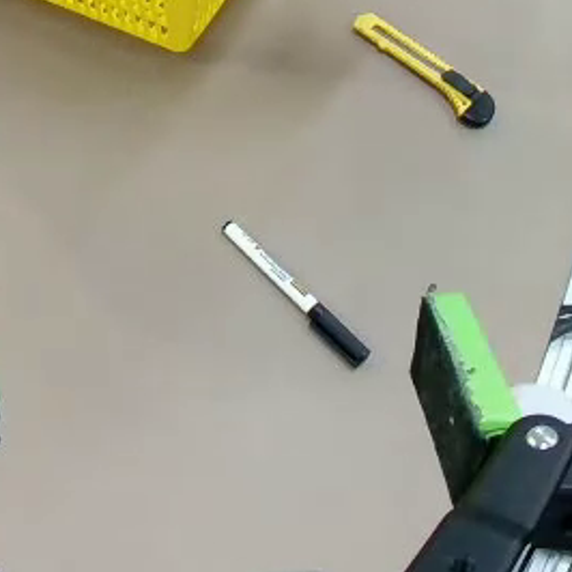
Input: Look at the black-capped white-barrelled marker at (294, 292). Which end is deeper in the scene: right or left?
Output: Left
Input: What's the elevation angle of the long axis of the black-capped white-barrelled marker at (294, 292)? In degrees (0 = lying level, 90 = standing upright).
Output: 3 degrees
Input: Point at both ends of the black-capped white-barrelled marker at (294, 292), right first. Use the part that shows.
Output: (363, 360) and (226, 223)
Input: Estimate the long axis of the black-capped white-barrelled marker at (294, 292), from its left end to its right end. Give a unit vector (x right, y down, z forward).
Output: (0.67, 0.68, -0.28)
